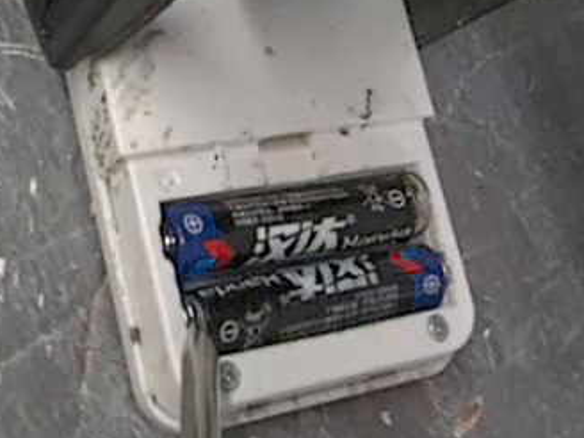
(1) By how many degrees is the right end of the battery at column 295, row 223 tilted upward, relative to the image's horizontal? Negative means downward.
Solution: 10
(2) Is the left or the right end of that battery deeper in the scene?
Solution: Right
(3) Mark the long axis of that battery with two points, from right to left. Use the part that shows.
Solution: column 428, row 200 and column 164, row 246
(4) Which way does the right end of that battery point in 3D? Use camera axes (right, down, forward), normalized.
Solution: (0.84, -0.14, 0.52)
